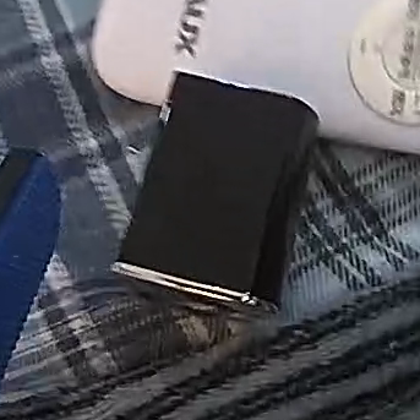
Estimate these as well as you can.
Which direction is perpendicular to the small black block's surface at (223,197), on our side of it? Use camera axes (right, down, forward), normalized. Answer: (-0.10, -0.25, -0.96)
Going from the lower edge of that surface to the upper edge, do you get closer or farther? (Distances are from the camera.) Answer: farther
